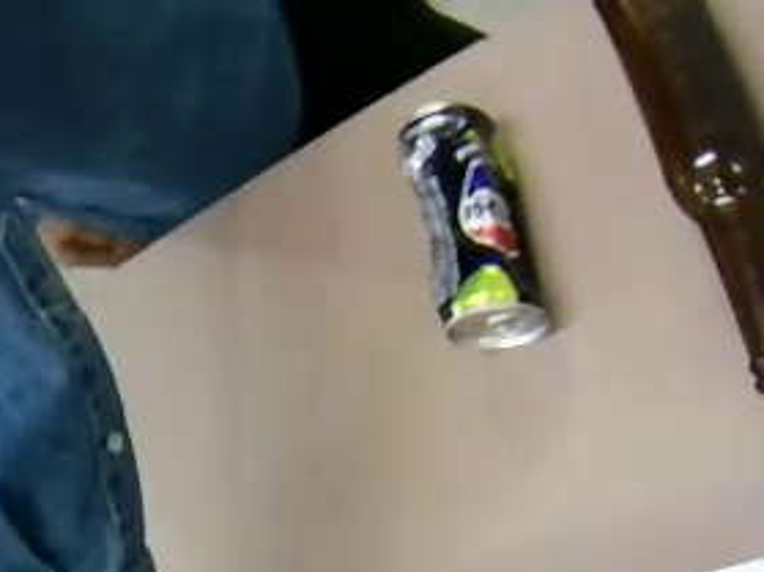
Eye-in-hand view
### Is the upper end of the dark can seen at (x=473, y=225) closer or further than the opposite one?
Further.

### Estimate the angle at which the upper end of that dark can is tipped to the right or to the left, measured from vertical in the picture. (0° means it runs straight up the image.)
12 deg to the left.

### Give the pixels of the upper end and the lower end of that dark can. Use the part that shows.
(x=443, y=103) and (x=497, y=349)

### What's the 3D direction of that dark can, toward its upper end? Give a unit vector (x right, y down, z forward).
(-0.11, -0.90, 0.41)

